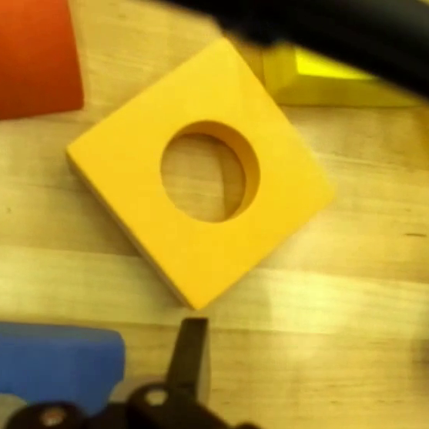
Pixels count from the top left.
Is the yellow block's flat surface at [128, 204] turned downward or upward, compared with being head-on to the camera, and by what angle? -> 9 degrees up.
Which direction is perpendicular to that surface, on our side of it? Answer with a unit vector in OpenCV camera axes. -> (0.24, -0.14, -0.96)
